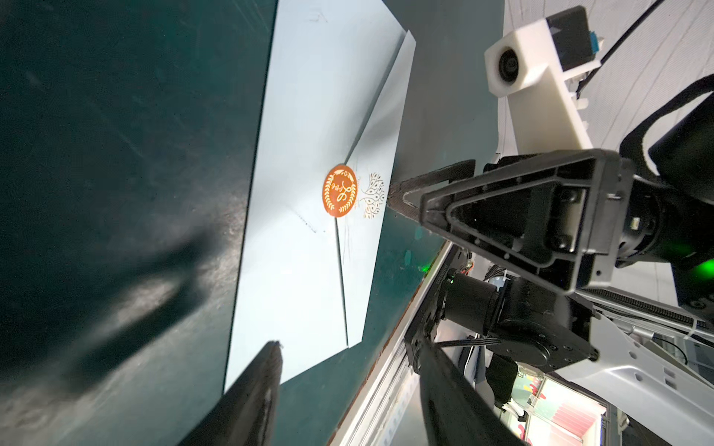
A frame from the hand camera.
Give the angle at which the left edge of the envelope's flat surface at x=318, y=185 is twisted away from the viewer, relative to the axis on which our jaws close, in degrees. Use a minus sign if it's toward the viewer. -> -50
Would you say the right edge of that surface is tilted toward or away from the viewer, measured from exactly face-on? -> Away
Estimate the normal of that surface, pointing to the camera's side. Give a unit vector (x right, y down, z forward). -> [0.77, 0.22, -0.59]
